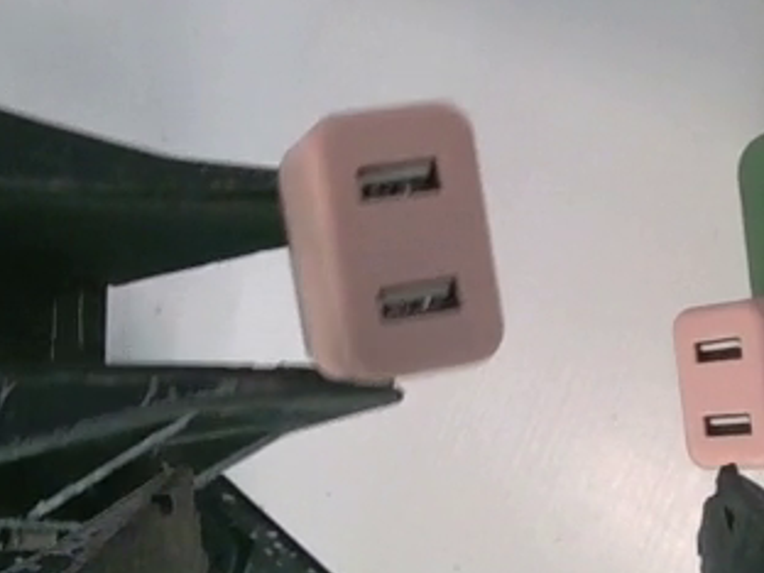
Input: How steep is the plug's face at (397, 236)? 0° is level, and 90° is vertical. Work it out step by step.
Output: Normal (right, down, forward): [0.16, -0.01, -0.99]
Up: [-0.70, 0.02, -0.71]
Result: 54°
